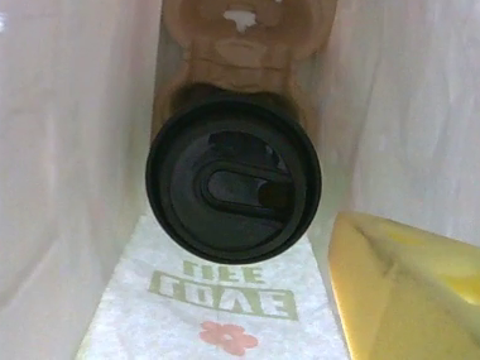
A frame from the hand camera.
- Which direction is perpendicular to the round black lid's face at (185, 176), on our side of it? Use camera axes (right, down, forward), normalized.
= [0.08, 0.26, -0.96]
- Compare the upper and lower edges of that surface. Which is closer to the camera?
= the upper edge
